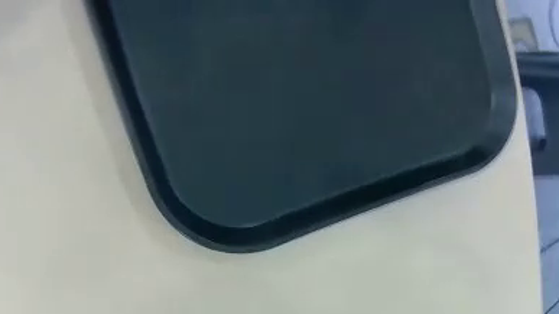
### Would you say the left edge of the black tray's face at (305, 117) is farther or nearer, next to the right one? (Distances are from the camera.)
Nearer.

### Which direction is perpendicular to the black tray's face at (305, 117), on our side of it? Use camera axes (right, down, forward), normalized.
x=0.30, y=0.03, z=-0.95

